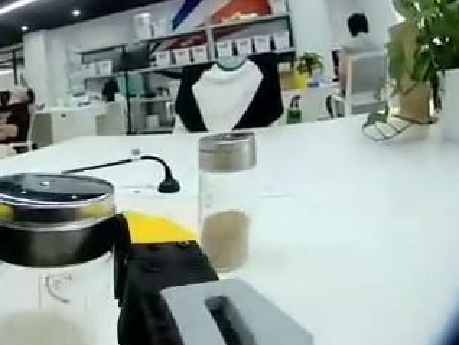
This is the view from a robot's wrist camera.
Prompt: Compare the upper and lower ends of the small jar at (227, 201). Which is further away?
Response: The lower end

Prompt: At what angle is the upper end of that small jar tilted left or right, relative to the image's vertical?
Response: 2 degrees right

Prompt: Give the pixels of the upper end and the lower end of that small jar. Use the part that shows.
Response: (226, 132) and (221, 270)

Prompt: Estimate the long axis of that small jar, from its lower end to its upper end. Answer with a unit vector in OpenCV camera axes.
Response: x=-0.04, y=-0.96, z=-0.29

